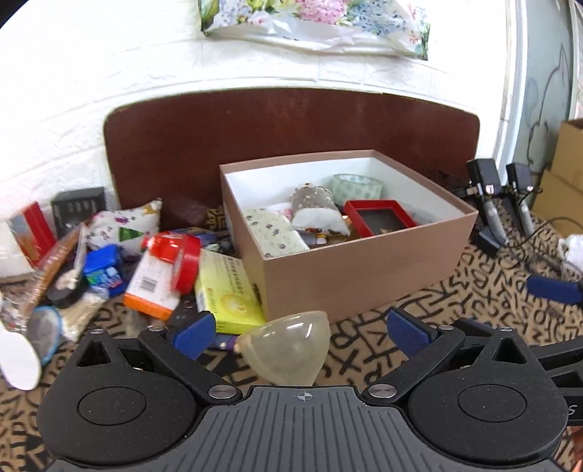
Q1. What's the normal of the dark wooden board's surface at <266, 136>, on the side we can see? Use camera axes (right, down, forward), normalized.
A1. [0.33, 0.47, -0.82]

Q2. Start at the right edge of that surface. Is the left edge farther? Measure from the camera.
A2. No

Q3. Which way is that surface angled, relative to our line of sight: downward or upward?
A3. Down

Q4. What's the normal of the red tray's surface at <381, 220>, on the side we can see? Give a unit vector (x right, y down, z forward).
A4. [0.21, -0.69, -0.69]

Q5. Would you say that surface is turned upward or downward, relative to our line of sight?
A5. Up

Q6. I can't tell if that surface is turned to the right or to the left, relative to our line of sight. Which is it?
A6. Right

